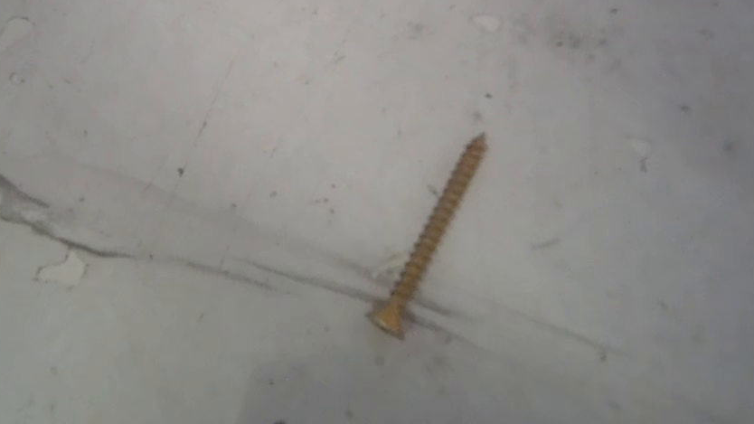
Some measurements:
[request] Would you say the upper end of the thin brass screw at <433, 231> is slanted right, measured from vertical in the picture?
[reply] yes
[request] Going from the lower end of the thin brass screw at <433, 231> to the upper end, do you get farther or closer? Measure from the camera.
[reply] farther
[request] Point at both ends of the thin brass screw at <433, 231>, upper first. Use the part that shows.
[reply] <483, 133> and <383, 329>
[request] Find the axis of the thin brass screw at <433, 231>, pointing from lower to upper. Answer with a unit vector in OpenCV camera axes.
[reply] [0.48, -0.84, 0.25]
